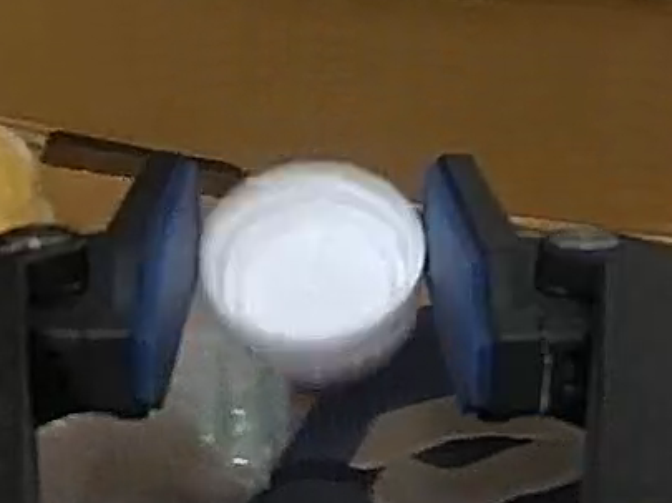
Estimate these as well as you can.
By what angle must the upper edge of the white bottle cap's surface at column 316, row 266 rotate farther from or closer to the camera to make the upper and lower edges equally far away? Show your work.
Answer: Normal (right, down, forward): (-0.02, -0.39, -0.92)
Result: turn it 23° closer to the camera
